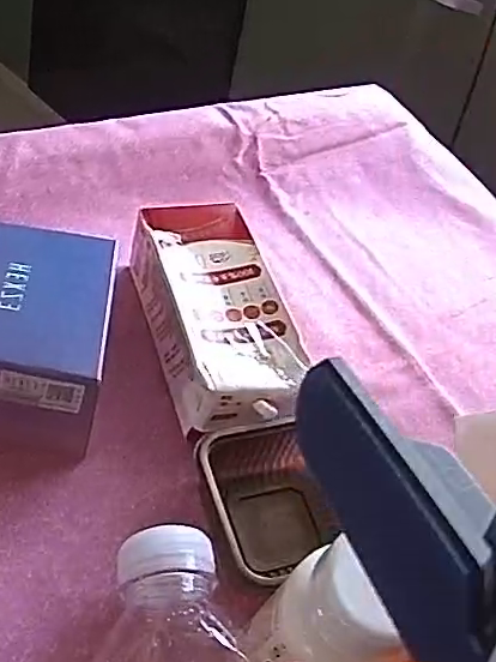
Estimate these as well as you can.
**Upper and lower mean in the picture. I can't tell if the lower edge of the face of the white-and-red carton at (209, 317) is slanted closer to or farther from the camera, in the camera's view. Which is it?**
Closer to the camera

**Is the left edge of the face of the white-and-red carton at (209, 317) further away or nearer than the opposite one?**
Nearer

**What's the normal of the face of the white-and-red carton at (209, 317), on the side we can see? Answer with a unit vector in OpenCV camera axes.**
x=0.26, y=-0.64, z=-0.72

